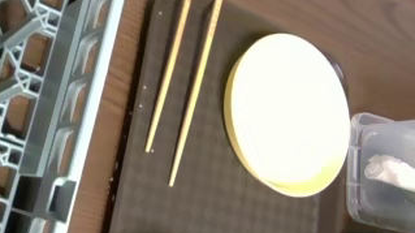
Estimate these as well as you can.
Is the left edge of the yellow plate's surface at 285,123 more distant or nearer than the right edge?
Nearer.
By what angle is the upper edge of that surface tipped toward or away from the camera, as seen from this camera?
Away from the camera by 7 deg.
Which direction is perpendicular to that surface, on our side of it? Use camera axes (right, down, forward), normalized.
[0.68, -0.08, -0.73]
